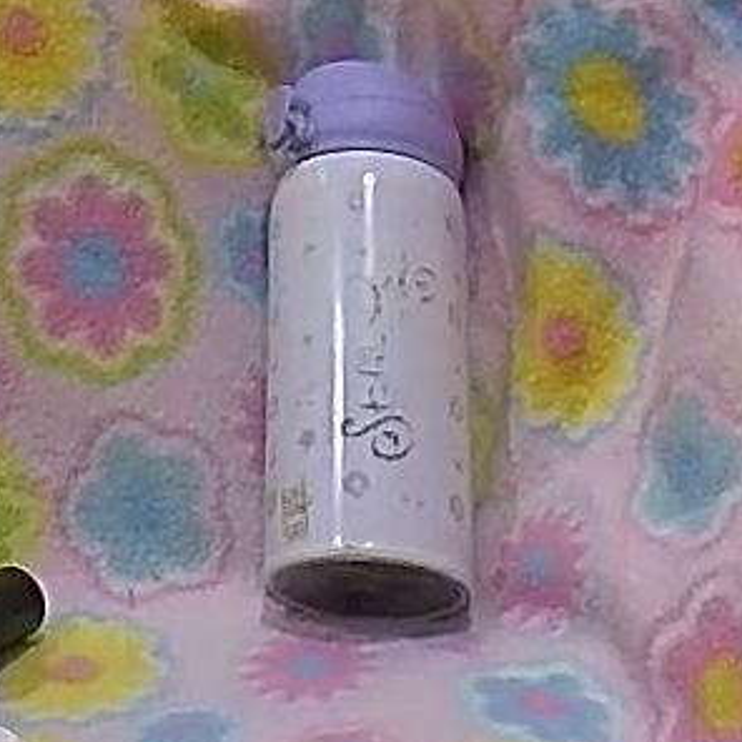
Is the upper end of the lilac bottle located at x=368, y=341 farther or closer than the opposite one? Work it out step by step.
Ends: upper x=361, y=58; lower x=367, y=629
Axis, lower to upper (right, down, forward): x=0.02, y=-0.89, z=0.45
Result: farther

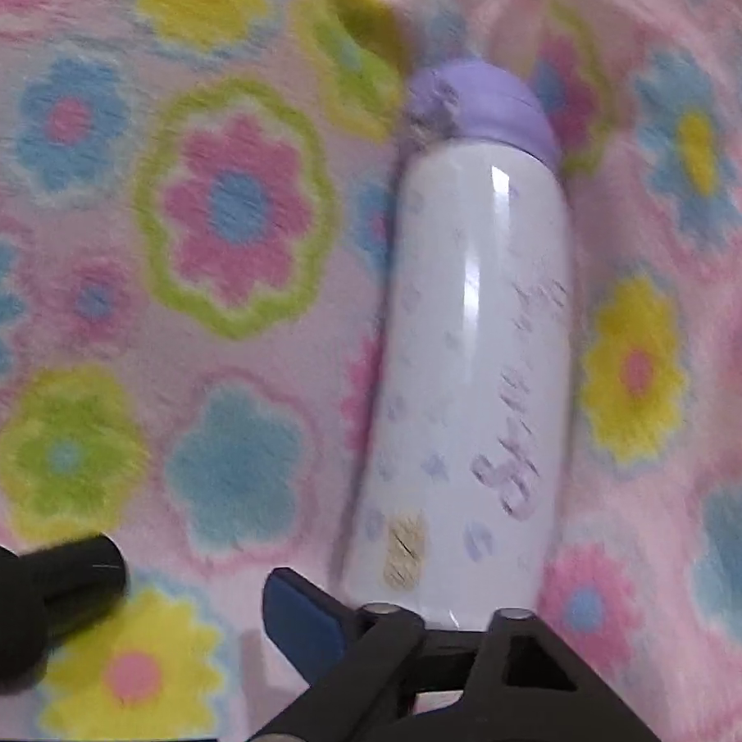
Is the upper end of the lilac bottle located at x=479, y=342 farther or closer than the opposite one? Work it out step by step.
Ends: upper x=476, y=57; lower x=427, y=624
Axis, lower to upper (right, down, forward): x=0.16, y=-0.94, z=0.29
Result: farther

